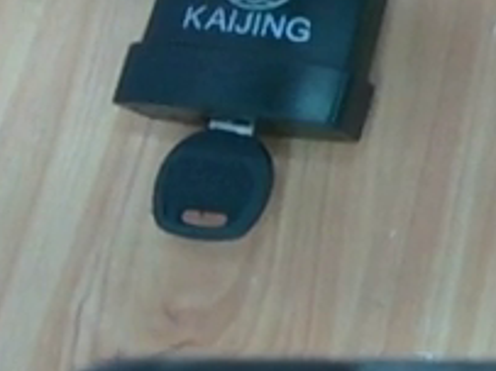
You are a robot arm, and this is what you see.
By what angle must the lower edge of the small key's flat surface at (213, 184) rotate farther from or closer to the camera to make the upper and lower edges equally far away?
turn it 6° farther from the camera
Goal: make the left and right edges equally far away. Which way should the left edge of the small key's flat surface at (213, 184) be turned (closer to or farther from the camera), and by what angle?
turn it 22° closer to the camera
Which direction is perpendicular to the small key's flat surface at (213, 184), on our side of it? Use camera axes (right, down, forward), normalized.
x=-0.34, y=-0.10, z=-0.93
